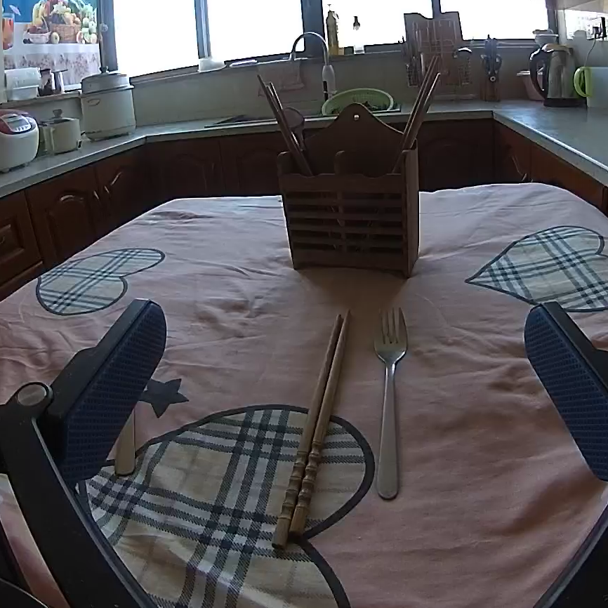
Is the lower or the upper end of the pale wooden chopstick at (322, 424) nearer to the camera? The lower end.
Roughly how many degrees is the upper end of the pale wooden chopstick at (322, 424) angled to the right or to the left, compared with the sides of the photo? To the right by 13°.
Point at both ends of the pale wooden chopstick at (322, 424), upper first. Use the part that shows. (348, 312) and (295, 534)
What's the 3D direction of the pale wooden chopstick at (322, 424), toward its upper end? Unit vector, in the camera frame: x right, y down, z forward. x=0.21, y=-0.51, z=0.83
